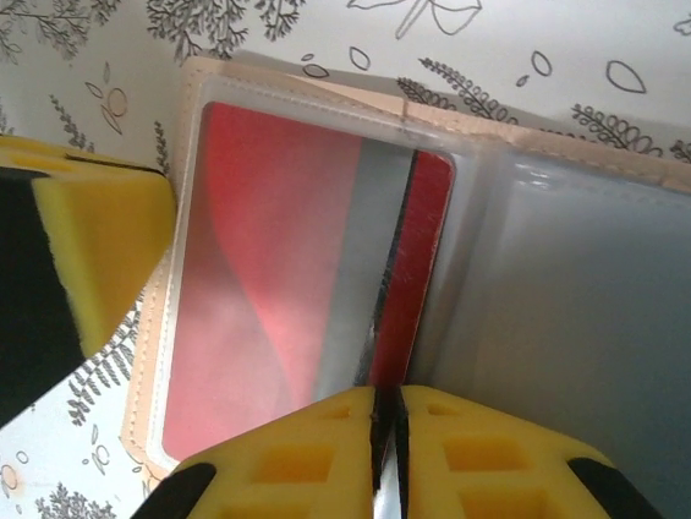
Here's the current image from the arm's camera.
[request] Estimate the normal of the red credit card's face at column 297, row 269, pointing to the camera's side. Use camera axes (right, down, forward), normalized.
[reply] (-0.49, 0.16, -0.86)
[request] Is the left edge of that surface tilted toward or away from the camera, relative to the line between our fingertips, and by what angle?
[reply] Away by 25°.
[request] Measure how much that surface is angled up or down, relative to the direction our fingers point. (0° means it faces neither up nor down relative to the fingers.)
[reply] Up by 19°.
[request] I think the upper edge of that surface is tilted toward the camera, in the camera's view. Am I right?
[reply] Yes.
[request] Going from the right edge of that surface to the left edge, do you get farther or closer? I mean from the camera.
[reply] Farther.
